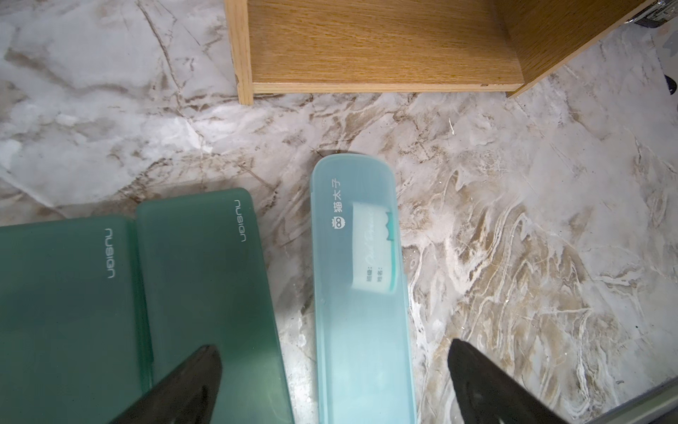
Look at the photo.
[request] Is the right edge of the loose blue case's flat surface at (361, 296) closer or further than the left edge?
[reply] Further.
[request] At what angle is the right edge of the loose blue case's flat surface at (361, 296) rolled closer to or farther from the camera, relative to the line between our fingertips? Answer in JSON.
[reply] {"direction": "farther", "degrees": 16}
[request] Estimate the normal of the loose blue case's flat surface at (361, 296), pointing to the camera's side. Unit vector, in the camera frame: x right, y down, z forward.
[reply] (0.30, -0.19, -0.94)
